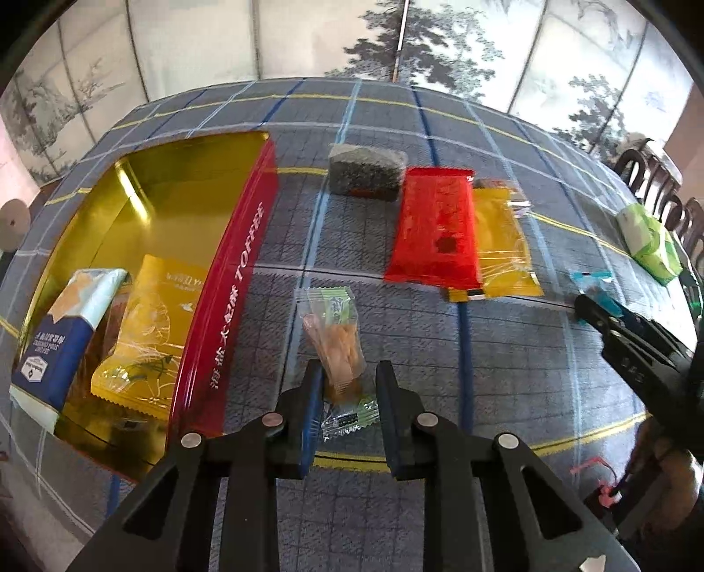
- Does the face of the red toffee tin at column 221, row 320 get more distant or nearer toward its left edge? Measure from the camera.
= Nearer.
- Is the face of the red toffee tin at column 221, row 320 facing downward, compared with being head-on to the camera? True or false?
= True.
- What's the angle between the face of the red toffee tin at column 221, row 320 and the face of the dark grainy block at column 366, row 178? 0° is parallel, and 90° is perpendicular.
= 86°.
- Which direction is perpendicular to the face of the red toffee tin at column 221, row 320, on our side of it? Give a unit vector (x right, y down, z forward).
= [1.00, 0.08, 0.04]
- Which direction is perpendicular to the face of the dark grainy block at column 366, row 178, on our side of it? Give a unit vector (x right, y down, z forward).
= [-0.11, 0.82, -0.57]
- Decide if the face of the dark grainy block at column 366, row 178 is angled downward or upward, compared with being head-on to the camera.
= Downward.
